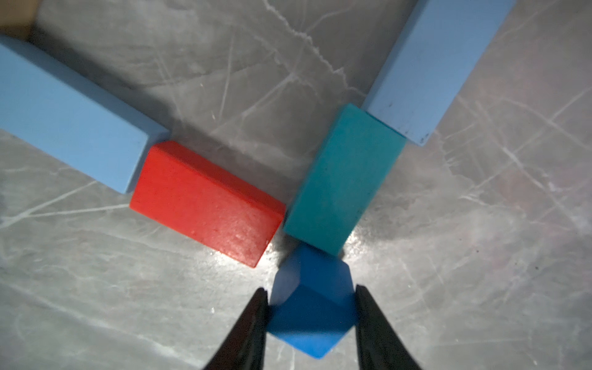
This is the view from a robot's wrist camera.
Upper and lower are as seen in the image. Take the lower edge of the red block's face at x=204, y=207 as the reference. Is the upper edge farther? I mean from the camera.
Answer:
no
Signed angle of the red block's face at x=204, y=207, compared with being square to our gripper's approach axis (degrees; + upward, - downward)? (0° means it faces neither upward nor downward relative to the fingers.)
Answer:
11
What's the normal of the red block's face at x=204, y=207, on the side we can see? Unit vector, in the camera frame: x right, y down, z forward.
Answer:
x=0.04, y=0.28, z=-0.96
